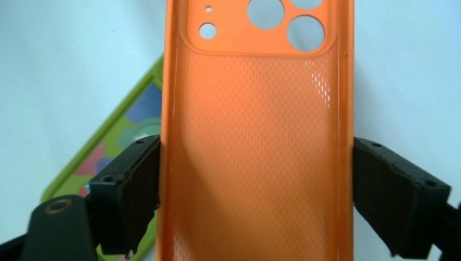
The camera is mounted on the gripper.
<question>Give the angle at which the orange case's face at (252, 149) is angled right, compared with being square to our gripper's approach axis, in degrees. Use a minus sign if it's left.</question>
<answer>-2</answer>
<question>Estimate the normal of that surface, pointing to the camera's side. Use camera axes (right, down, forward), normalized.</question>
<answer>x=-0.03, y=-0.06, z=-1.00</answer>
